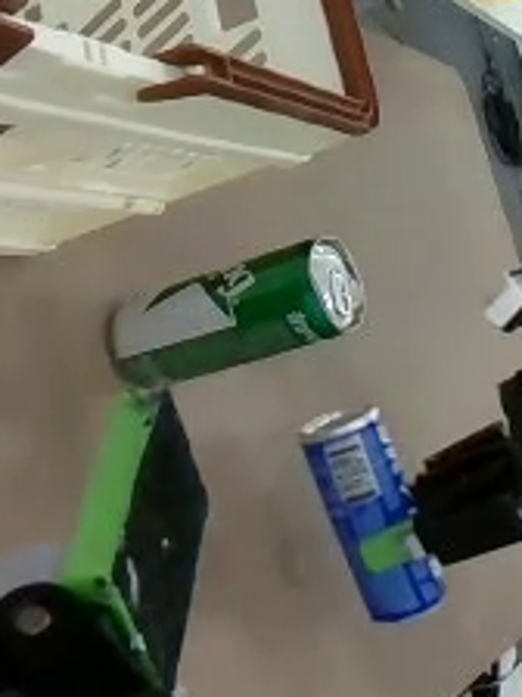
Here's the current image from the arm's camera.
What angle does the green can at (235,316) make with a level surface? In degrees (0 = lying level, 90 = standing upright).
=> 87°
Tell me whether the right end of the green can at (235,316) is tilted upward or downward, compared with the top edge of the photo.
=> upward
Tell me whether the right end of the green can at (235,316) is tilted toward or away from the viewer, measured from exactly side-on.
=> toward the viewer
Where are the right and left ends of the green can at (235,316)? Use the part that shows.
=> (357,274) and (112,356)
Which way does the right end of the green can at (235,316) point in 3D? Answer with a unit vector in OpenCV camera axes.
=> [0.83, -0.27, -0.49]
